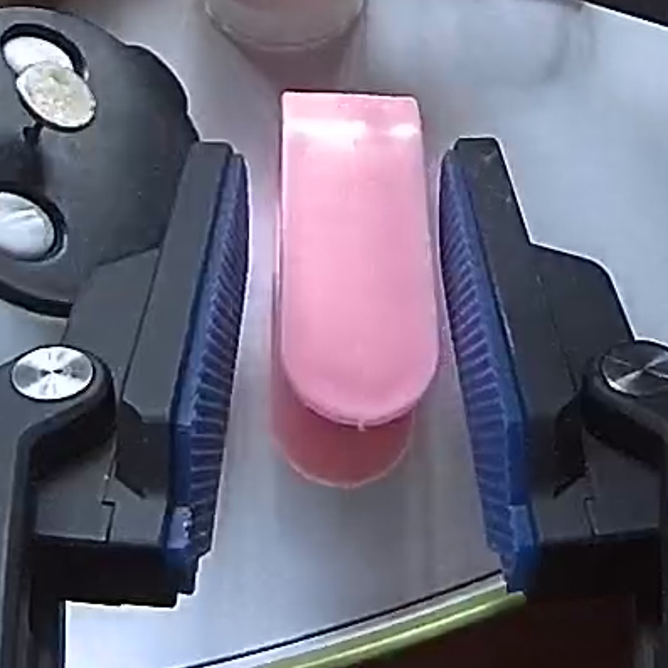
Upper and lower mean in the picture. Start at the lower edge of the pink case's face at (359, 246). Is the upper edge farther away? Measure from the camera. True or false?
True
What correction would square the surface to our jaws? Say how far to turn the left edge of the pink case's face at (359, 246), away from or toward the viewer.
Turn it 3 deg away from the viewer
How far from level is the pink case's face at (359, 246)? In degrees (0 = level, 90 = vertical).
6 deg
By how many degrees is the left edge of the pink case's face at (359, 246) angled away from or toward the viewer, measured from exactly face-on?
5 deg toward
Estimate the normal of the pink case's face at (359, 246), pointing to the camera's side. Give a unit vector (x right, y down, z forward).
(0.05, -0.38, -0.93)
